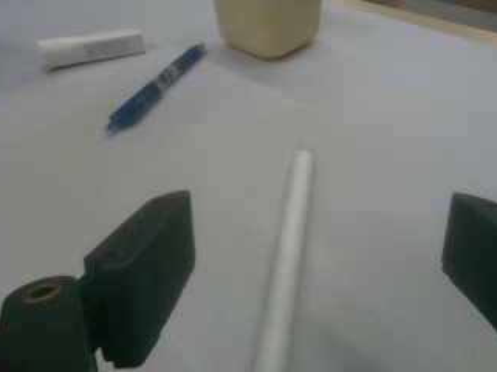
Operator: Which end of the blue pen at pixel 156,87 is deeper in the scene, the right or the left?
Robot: Right.
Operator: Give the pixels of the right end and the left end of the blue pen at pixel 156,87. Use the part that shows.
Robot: 203,44 and 109,132
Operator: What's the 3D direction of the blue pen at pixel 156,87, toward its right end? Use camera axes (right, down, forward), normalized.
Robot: (0.35, -0.69, 0.64)
